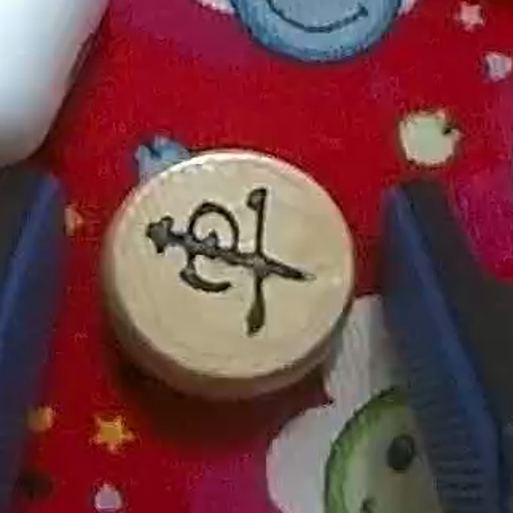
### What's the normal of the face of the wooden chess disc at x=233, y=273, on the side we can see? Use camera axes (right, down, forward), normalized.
x=0.11, y=-0.24, z=-0.96

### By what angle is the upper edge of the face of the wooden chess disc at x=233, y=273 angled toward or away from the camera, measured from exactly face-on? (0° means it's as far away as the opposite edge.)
Away from the camera by 13°.

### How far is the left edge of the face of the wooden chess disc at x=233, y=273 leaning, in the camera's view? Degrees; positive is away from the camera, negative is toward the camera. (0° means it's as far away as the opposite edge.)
-5

